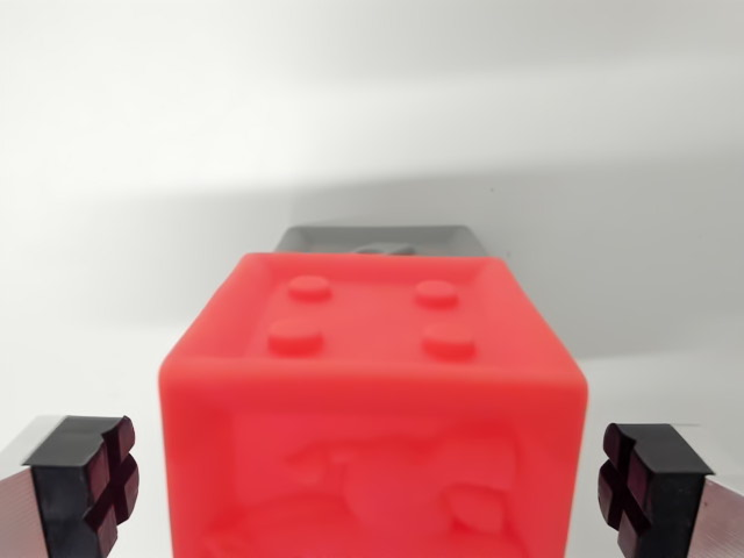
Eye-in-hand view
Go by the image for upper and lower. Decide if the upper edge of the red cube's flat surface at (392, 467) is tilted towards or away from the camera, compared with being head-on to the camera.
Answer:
Towards the camera.
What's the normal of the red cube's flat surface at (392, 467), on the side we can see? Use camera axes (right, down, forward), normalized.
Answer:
[-0.02, 0.25, -0.97]
